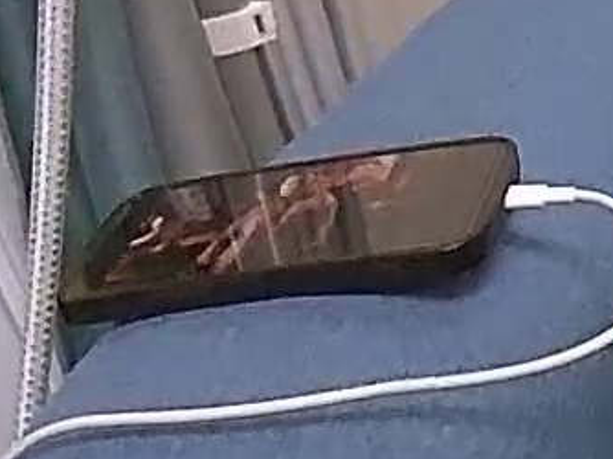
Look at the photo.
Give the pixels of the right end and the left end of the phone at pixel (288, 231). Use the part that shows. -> (521, 195) and (59, 277)
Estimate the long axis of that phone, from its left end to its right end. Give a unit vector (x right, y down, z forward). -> [0.93, -0.13, -0.33]
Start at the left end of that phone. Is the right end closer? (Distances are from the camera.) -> Yes
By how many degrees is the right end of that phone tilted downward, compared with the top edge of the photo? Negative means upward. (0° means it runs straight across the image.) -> -10
